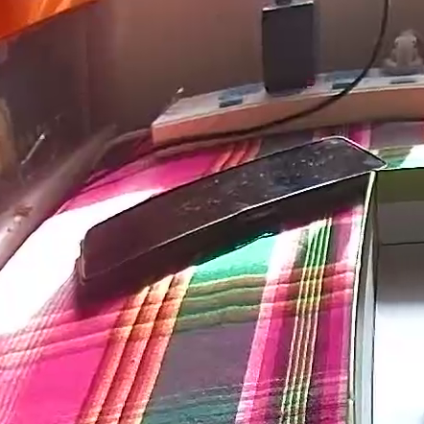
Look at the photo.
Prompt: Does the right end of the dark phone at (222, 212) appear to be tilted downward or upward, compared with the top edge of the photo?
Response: Up.

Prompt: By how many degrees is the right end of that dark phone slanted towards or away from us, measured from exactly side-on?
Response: Away by 12 deg.

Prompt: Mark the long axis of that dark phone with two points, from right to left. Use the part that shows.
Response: (381, 156) and (71, 288)

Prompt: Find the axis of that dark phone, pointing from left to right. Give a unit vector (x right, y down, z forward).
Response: (0.93, -0.33, 0.19)

